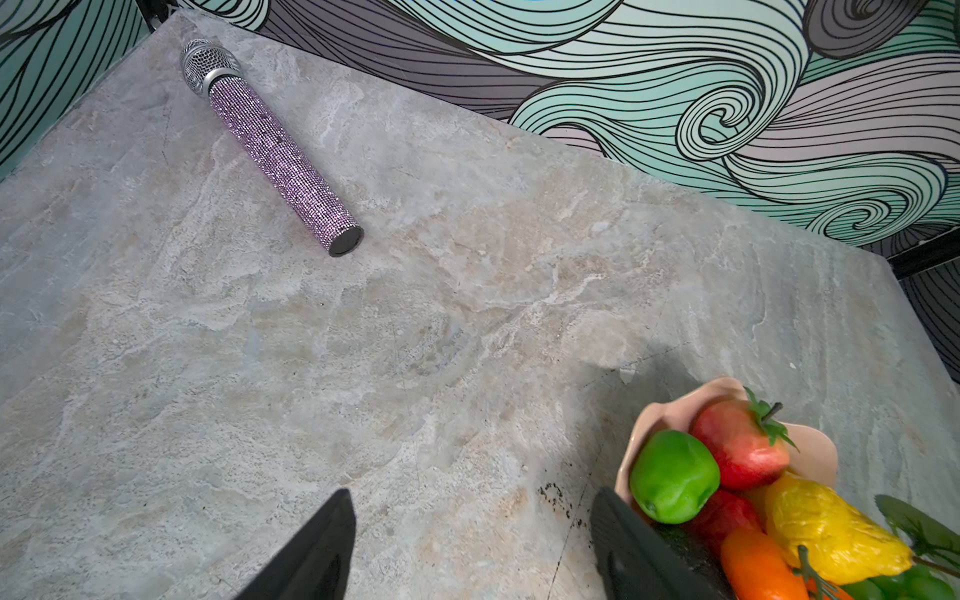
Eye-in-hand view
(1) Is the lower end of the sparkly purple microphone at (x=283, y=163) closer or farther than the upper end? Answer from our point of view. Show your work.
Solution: Ends: lower (x=351, y=250); upper (x=188, y=42)
Axis, upper to lower (right, down, forward): [0.65, 0.75, -0.13]
Result: closer
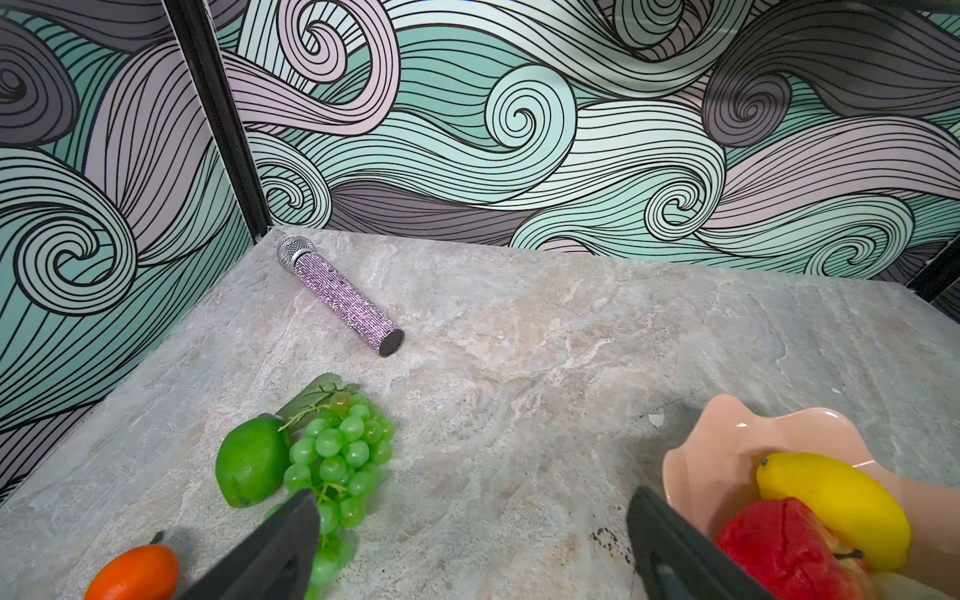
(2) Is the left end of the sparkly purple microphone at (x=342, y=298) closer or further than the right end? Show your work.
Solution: Ends: left (x=281, y=240); right (x=397, y=349)
Axis, right to left (right, down, forward): [-0.75, -0.50, 0.44]
Result: further
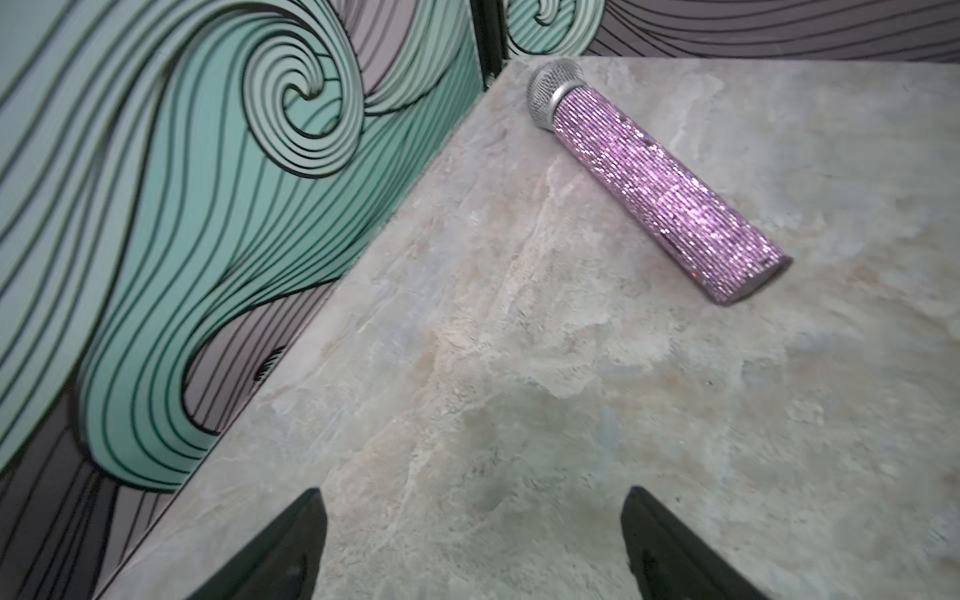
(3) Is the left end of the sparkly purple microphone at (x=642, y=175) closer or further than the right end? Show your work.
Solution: Ends: left (x=535, y=72); right (x=758, y=287)
Axis, right to left (right, down, forward): [-0.38, -0.75, 0.53]
Result: further
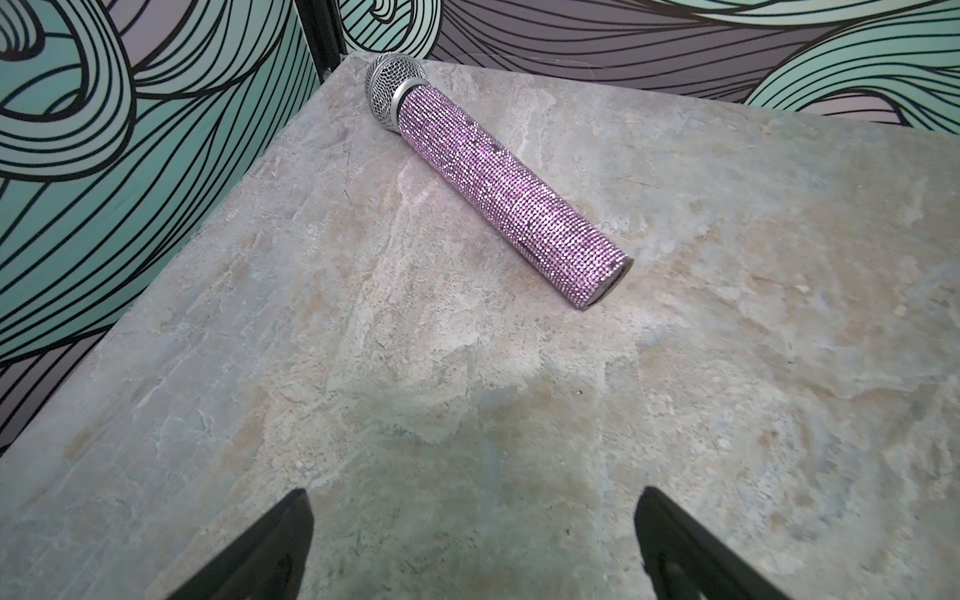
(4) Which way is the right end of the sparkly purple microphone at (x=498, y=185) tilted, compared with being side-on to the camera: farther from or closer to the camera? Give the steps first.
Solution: Ends: right (x=610, y=290); left (x=369, y=65)
Axis, left to right (right, down, forward): [0.62, 0.69, -0.38]
Result: closer to the camera
